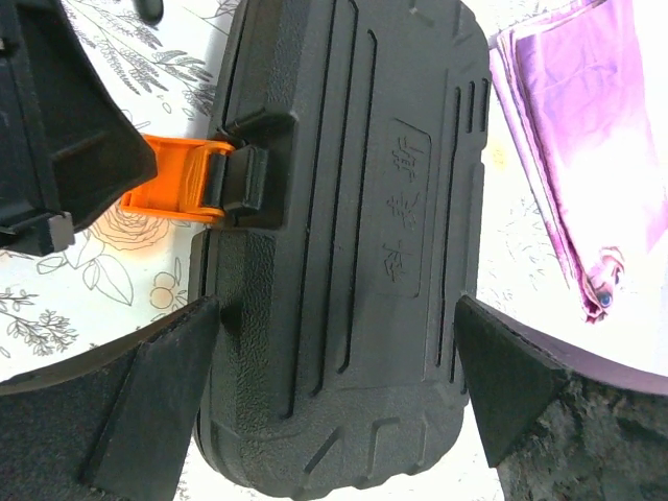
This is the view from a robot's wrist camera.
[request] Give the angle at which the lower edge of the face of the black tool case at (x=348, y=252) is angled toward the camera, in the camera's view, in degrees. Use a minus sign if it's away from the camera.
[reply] 2
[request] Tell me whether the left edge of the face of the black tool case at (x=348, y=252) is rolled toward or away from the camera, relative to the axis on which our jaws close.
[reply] toward
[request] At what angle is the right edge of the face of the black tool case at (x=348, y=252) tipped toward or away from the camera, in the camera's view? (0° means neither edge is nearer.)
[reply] away by 39°
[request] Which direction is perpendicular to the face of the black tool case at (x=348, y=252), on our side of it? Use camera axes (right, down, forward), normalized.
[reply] [0.60, -0.03, -0.80]
